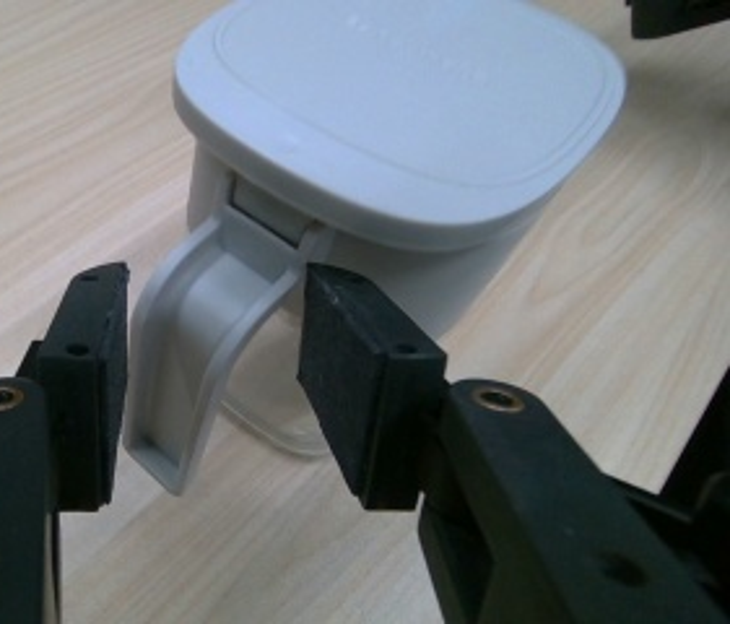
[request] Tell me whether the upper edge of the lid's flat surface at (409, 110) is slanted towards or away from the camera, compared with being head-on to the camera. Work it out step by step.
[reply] Normal (right, down, forward): (0.29, -0.57, -0.77)
Result: Away.
